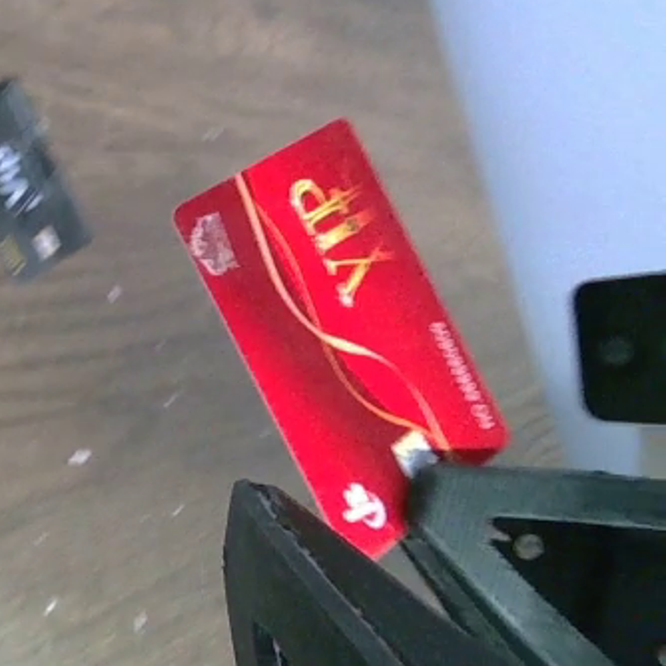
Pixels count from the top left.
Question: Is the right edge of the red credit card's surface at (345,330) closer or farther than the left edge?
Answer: Farther

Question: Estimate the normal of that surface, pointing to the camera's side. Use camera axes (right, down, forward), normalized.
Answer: [0.60, -0.06, -0.80]

